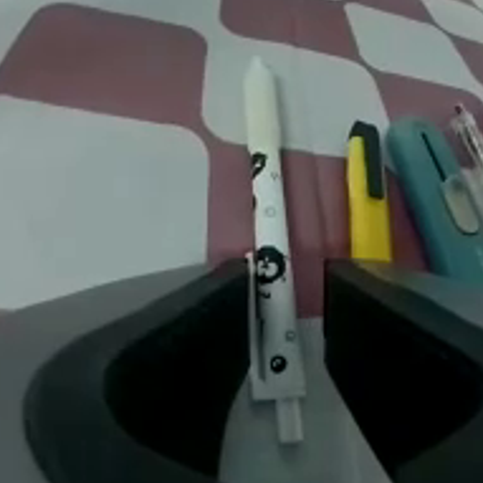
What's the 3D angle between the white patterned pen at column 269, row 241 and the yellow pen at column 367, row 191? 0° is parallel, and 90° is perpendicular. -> 9°
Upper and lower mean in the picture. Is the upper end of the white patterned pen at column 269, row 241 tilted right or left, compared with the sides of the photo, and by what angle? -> 4° left
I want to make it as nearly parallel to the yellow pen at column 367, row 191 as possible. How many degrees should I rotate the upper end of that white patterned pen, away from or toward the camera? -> turn it 5° toward the camera
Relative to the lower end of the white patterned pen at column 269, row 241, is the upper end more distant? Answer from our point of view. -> yep
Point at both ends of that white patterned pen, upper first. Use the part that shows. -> column 260, row 59 and column 284, row 444
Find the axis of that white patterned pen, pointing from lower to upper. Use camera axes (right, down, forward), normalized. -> (-0.01, -0.91, 0.41)
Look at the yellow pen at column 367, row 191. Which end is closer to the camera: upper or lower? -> the lower end
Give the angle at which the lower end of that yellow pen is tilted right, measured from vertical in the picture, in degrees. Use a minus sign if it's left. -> 5
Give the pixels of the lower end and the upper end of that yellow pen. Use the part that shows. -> column 373, row 263 and column 360, row 122
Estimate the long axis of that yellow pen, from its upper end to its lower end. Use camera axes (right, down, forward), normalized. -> (-0.10, 0.94, -0.32)
